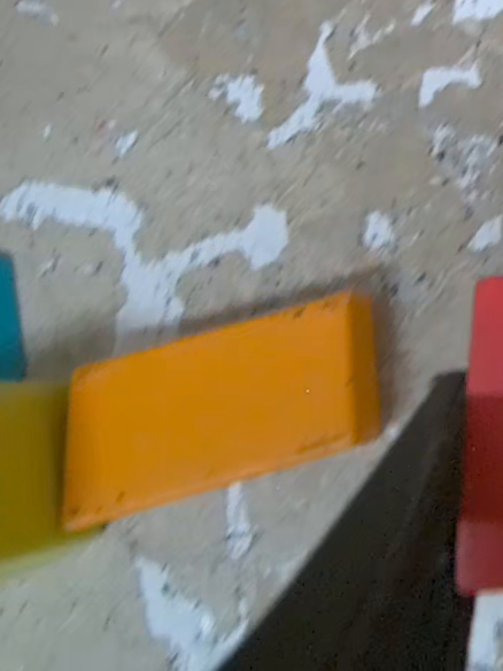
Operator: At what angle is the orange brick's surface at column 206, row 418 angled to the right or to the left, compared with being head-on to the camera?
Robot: to the left by 28°
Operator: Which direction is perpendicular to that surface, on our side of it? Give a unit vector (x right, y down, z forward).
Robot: [-0.44, -0.08, -0.89]
